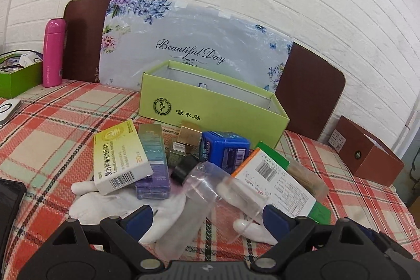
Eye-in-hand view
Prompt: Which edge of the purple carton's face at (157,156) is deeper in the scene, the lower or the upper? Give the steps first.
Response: Normal (right, down, forward): (0.23, -0.83, -0.51)
Result: Upper.

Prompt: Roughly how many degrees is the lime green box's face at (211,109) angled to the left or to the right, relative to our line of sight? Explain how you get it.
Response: Normal (right, down, forward): (-0.11, 0.53, -0.84)
Result: 6° left.

